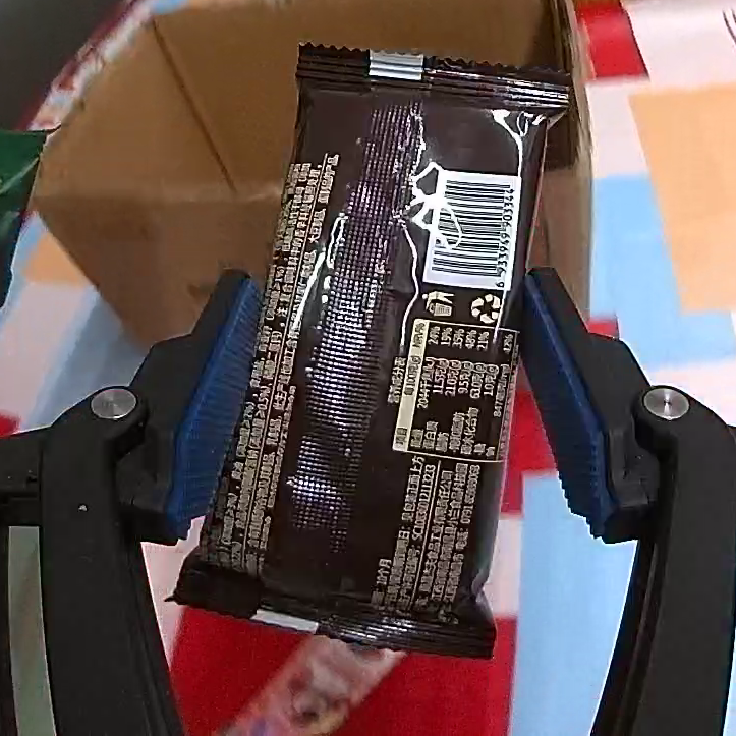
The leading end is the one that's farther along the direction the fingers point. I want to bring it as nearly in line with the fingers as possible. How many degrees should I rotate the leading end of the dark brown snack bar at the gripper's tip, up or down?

turn it 51 degrees down

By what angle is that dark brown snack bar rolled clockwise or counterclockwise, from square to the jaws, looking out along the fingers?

12 degrees clockwise

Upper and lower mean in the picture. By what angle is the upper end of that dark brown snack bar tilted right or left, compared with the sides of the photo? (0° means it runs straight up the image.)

9 degrees right

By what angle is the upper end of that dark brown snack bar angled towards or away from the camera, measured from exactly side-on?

4 degrees away from the camera

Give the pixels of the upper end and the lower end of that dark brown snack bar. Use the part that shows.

430,50 and 332,639

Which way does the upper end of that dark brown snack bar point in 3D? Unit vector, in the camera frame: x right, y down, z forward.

[0.17, -0.99, 0.02]

